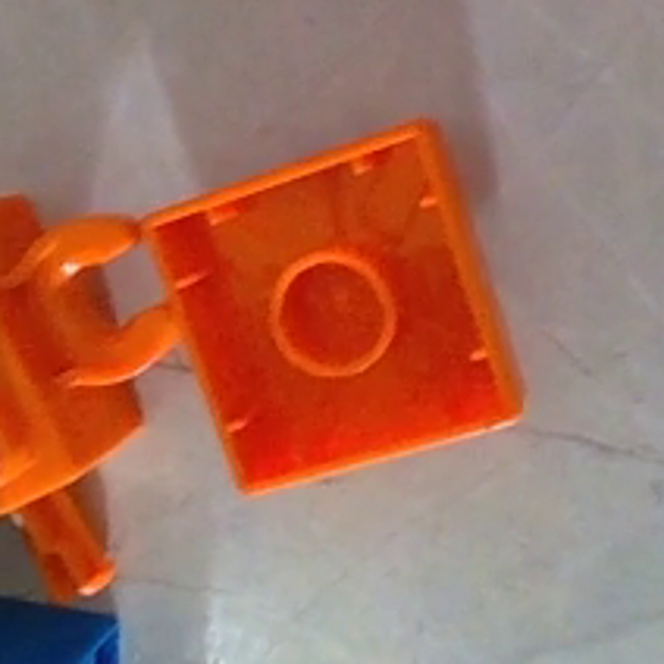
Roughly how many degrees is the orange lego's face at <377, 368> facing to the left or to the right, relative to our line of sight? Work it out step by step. Normal (right, down, forward): (-0.27, 0.18, -0.94)
Result: left by 14°
